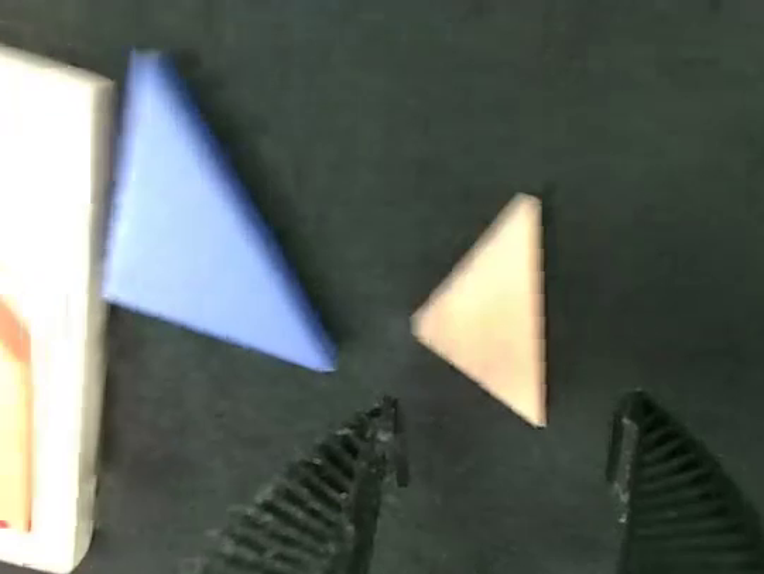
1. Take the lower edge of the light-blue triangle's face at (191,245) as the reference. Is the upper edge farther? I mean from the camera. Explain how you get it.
Normal (right, down, forward): x=-0.12, y=0.36, z=-0.93
Result: no
